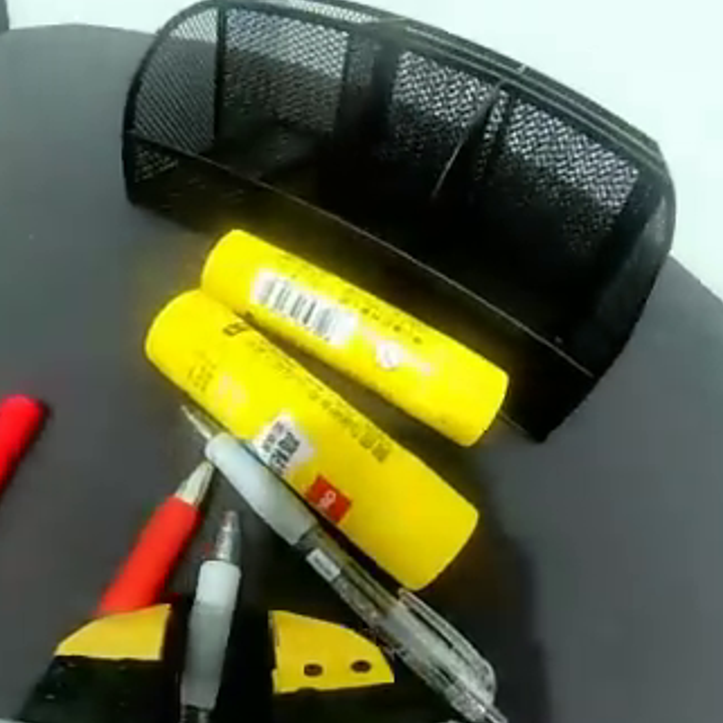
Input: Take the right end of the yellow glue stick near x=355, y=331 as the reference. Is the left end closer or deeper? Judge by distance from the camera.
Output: Deeper
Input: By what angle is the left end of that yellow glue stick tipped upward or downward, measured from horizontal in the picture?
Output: Upward by 29 degrees
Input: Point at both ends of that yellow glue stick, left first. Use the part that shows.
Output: x=209, y=256 and x=495, y=415
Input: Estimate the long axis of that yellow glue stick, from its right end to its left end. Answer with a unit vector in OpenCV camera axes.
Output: [-0.87, -0.49, 0.09]
